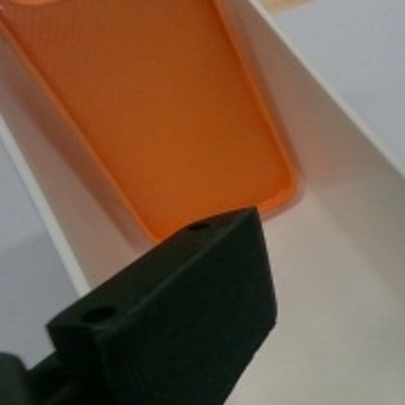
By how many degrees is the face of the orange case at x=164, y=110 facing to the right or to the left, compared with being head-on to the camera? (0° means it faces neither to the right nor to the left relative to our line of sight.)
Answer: 3 degrees right
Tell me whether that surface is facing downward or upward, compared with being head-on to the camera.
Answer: down
